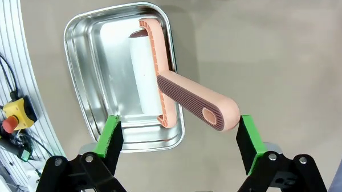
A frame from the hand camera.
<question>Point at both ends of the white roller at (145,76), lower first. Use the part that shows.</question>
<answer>(152,116) and (138,35)</answer>
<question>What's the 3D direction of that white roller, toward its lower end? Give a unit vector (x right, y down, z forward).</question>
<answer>[0.14, 0.93, 0.34]</answer>
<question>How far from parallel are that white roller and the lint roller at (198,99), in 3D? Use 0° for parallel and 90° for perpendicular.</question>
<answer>83 degrees</answer>
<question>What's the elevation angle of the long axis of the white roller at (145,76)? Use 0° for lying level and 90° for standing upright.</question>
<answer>3 degrees</answer>
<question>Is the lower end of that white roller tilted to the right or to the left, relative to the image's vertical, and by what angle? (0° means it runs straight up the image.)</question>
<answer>10 degrees right</answer>
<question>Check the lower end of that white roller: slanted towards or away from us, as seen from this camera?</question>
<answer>away</answer>
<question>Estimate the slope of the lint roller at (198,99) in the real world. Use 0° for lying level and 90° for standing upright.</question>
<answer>58 degrees</answer>
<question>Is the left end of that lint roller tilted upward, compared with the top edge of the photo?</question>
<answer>yes</answer>
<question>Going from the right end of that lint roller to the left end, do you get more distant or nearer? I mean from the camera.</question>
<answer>more distant</answer>
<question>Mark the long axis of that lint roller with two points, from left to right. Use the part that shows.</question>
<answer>(158,75) and (238,123)</answer>
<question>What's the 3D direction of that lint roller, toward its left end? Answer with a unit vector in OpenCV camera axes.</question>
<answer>[-0.49, -0.34, 0.80]</answer>
